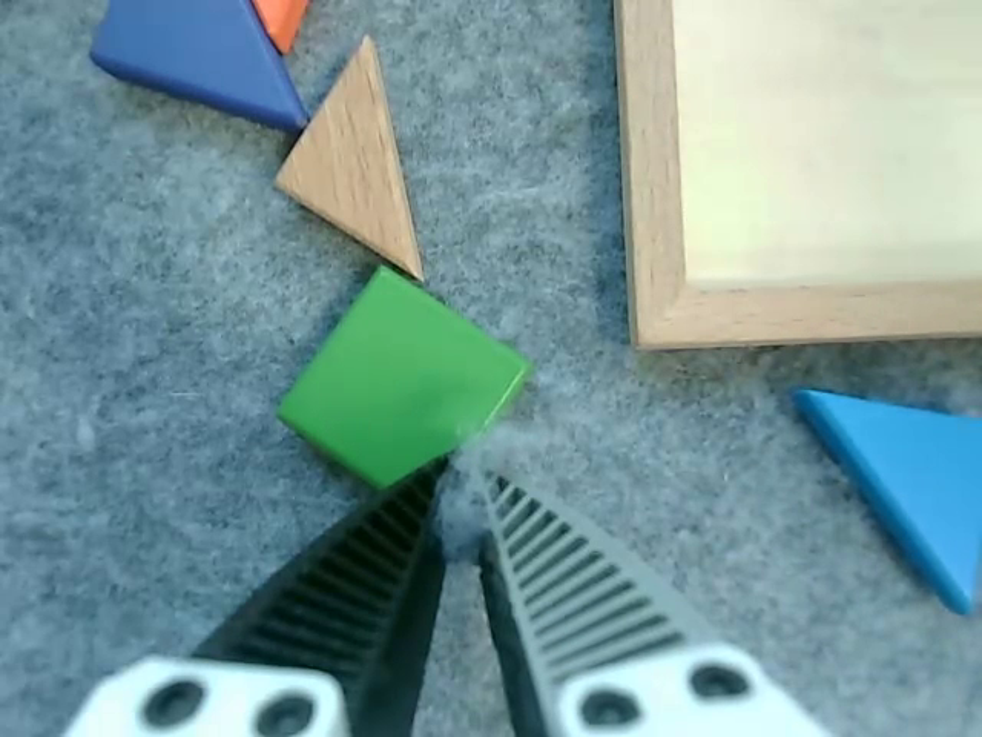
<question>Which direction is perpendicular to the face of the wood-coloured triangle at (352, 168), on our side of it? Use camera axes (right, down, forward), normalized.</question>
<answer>(-0.05, -0.05, -1.00)</answer>
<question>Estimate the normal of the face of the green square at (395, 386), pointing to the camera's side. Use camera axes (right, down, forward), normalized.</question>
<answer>(-0.06, -0.10, -0.99)</answer>
